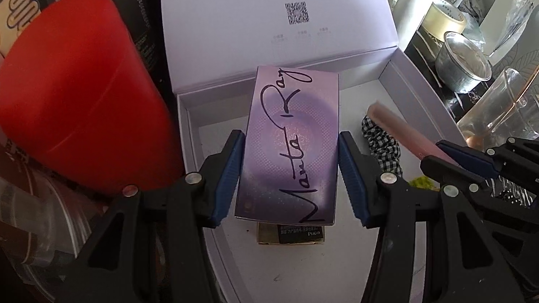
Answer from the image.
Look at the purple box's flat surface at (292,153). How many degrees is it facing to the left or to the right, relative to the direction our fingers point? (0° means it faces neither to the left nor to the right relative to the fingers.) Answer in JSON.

{"direction": "right", "degrees": 4}

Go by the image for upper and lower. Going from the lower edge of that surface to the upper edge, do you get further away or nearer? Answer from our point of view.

further away

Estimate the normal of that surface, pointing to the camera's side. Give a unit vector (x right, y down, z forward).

[-0.02, -0.15, -0.99]

